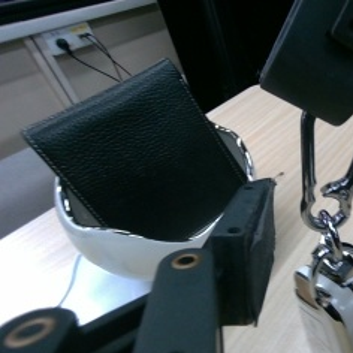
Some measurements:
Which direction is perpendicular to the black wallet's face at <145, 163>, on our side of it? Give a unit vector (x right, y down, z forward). x=0.14, y=0.09, z=-0.99
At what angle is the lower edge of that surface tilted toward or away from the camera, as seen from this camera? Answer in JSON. {"direction": "away", "degrees": 3}
